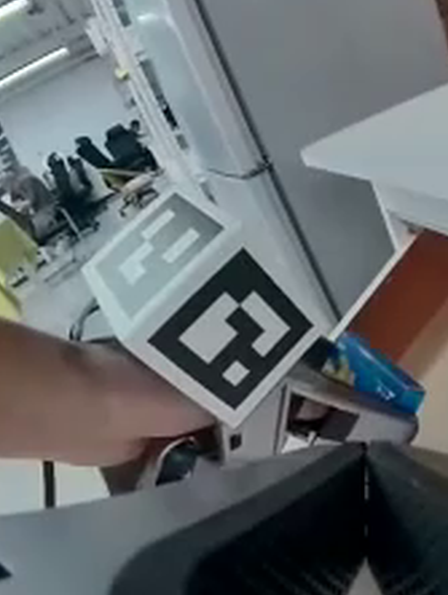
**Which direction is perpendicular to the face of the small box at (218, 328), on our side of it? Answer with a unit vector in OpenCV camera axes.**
(0.17, 0.22, -0.96)

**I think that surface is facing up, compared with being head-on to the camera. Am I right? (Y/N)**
N

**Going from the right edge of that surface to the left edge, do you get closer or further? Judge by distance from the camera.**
Closer

